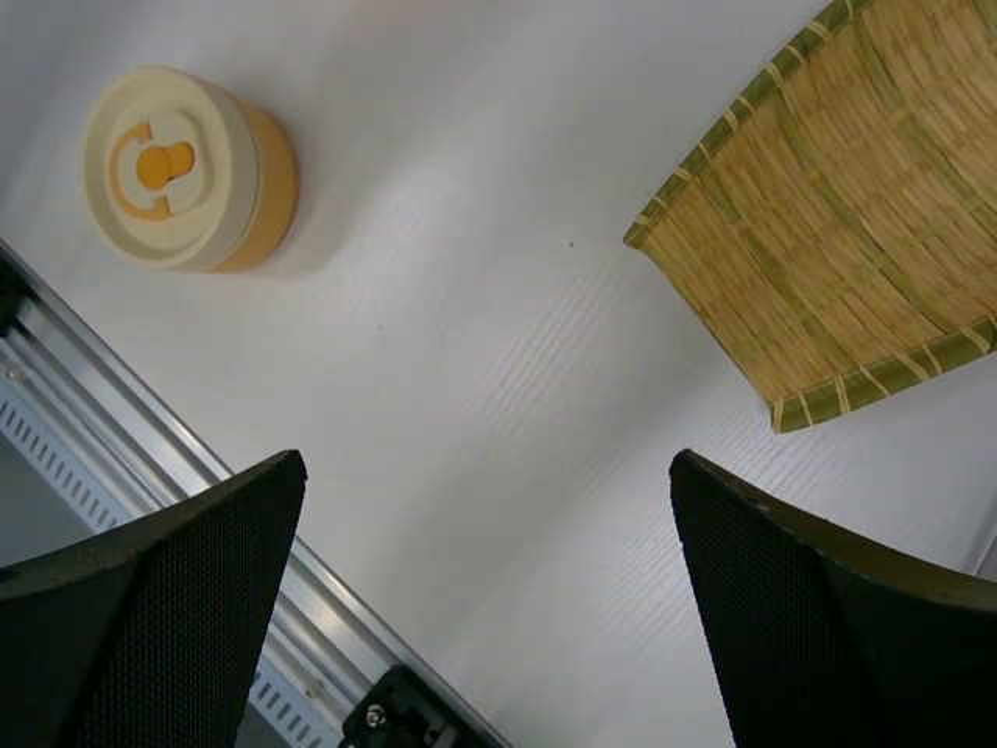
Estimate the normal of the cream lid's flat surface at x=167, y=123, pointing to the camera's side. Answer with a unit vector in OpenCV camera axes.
x=-0.30, y=0.07, z=-0.95

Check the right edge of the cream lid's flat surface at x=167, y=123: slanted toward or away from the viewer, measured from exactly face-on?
toward the viewer

